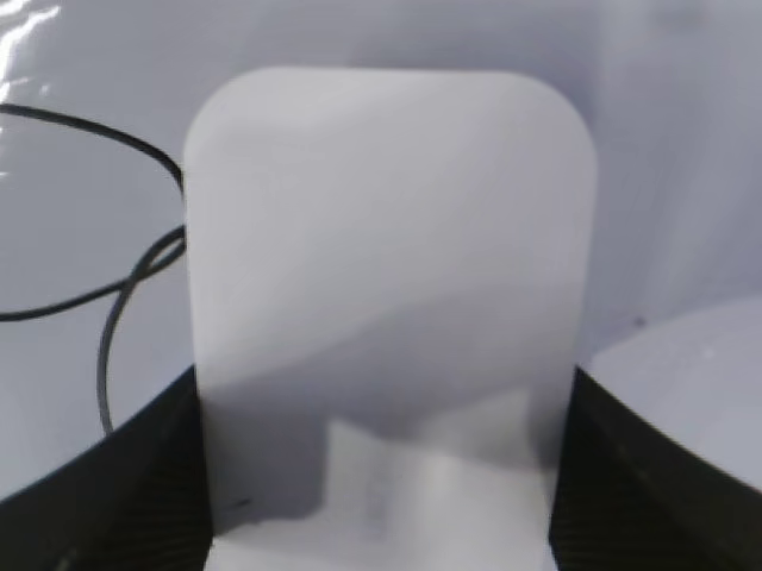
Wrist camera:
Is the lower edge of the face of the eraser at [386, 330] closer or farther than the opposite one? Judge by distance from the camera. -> farther
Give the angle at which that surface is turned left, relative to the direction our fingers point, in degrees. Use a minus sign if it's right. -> 4
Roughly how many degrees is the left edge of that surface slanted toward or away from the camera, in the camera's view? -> 2° away from the camera
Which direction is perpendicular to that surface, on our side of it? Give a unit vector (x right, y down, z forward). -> x=-0.04, y=0.31, z=-0.95
